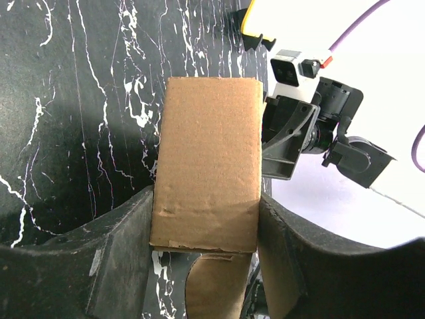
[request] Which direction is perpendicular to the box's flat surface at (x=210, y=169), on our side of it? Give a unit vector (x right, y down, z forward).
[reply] x=-0.01, y=-0.24, z=-0.97
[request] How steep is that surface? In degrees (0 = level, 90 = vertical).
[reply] 67 degrees
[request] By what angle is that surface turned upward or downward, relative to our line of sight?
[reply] 11 degrees upward
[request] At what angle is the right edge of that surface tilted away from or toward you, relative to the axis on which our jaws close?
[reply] 1 degree toward me
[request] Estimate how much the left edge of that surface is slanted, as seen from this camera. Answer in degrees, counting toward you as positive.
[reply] -1
